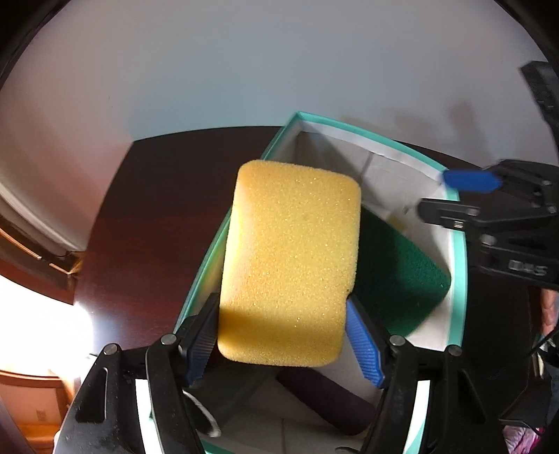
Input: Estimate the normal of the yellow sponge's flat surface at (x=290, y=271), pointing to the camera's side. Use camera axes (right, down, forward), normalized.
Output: [0.04, -0.21, -0.98]
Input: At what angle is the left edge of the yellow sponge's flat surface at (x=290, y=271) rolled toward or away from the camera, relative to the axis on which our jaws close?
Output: 2° toward
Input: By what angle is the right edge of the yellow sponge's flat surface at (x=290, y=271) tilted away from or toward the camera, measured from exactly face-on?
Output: 5° away
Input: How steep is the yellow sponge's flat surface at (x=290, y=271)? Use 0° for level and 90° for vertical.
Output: 16°
